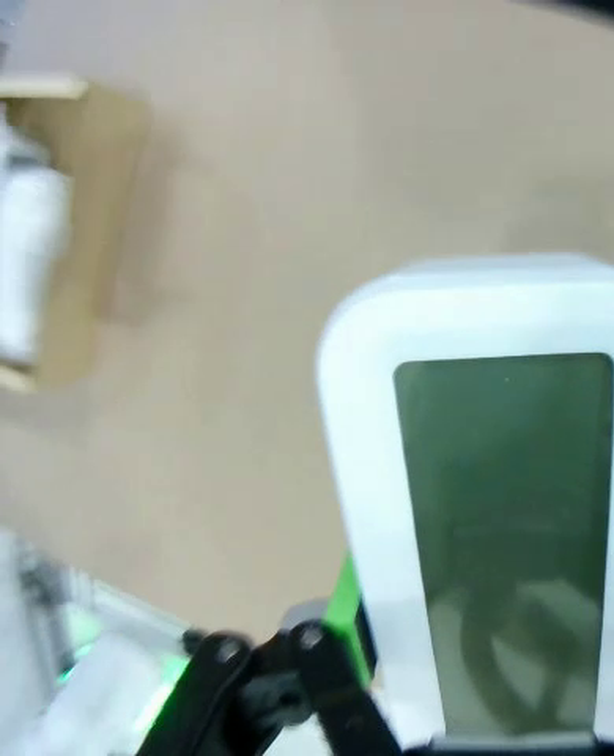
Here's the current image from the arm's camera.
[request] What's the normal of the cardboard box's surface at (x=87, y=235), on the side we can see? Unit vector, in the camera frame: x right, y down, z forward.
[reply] x=0.92, y=0.28, z=-0.27
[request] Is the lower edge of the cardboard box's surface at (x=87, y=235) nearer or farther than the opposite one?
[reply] Farther
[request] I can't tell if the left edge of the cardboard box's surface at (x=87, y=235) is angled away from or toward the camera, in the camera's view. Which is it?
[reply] Toward the camera
